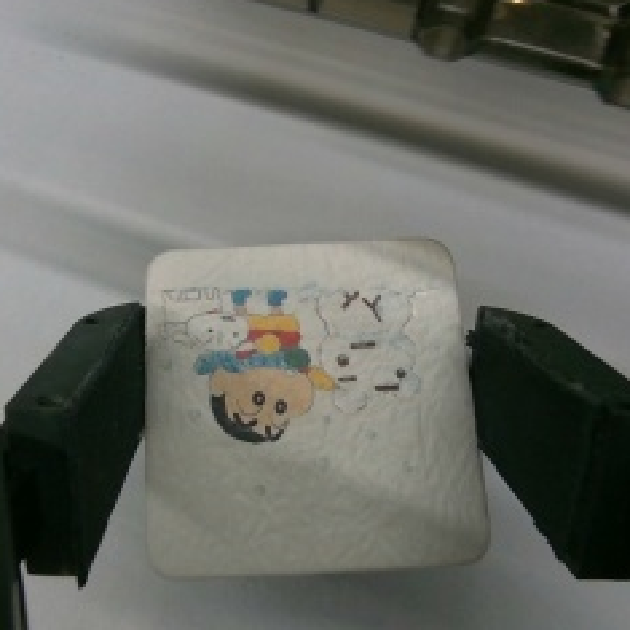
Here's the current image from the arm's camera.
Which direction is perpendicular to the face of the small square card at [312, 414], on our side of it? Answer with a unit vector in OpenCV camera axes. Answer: x=0.07, y=-0.23, z=-0.97
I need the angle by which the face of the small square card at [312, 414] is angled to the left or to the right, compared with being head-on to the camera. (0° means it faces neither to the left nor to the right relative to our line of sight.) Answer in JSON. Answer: {"direction": "right", "degrees": 4}
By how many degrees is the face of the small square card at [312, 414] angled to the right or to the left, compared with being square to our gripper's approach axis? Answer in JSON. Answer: {"direction": "left", "degrees": 2}
